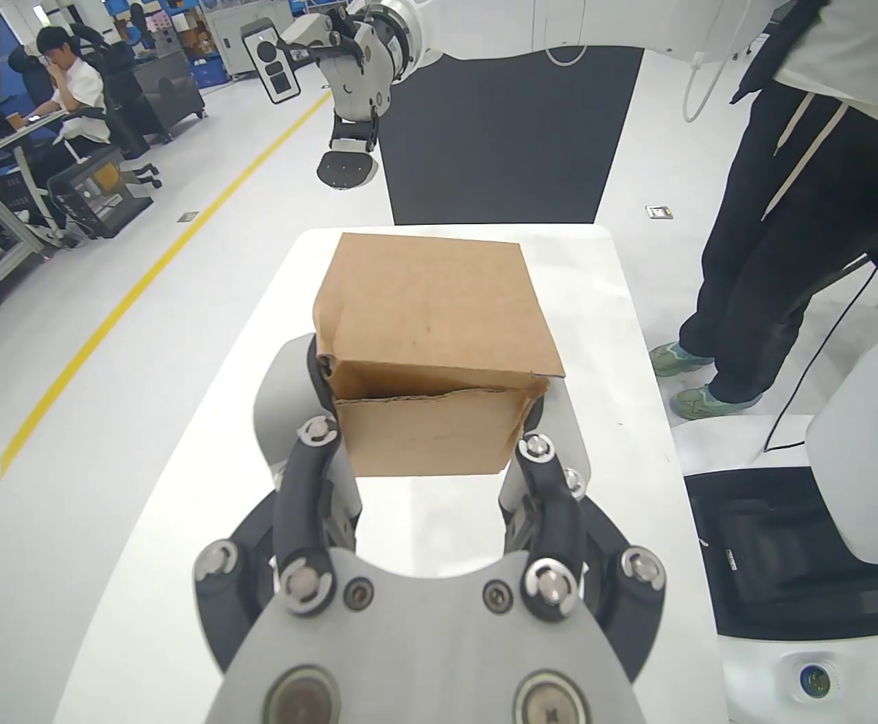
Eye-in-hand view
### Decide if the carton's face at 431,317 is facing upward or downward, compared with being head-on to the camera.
up

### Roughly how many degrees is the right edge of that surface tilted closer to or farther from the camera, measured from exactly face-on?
5 deg farther

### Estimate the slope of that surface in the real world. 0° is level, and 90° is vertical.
11 deg

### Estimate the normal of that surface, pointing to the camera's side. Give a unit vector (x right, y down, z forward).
[0.08, -0.66, -0.75]

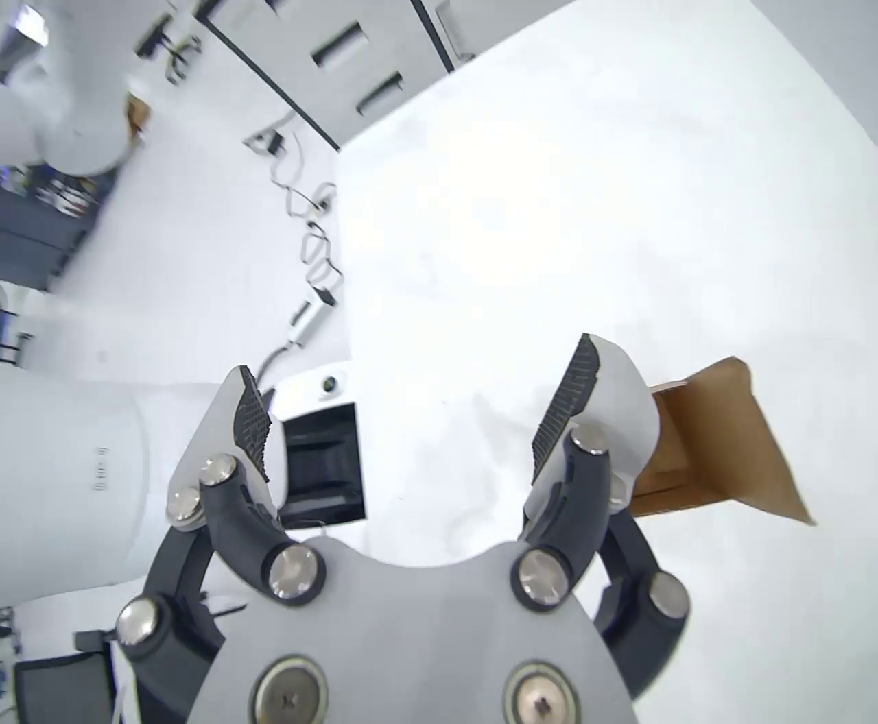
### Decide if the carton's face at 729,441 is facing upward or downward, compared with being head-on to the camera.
down

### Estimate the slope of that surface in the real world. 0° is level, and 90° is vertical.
84 deg

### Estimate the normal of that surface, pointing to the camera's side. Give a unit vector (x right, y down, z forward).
[-0.91, 0.29, 0.30]

